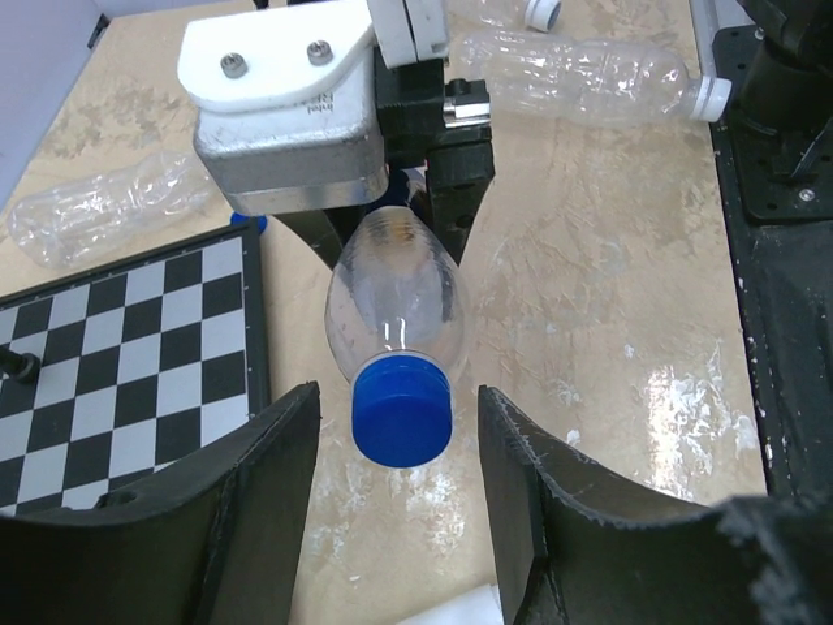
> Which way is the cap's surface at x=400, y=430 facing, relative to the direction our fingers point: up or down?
up
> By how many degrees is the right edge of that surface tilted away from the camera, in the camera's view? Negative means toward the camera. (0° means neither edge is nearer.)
0
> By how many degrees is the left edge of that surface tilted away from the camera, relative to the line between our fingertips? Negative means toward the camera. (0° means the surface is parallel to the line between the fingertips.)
-2
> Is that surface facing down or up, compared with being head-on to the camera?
down
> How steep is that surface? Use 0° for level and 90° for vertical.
52 deg
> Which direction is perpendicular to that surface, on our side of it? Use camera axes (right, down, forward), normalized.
[0.03, 0.39, -0.92]
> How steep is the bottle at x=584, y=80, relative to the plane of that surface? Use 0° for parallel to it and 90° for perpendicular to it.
30 deg
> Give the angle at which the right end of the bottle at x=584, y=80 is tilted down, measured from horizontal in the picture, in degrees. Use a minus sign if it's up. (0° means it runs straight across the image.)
9
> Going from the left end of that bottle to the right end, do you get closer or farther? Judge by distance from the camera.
closer
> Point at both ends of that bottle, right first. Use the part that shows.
x=726, y=102 and x=455, y=60
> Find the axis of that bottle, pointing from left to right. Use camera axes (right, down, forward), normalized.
[0.87, 0.32, -0.39]
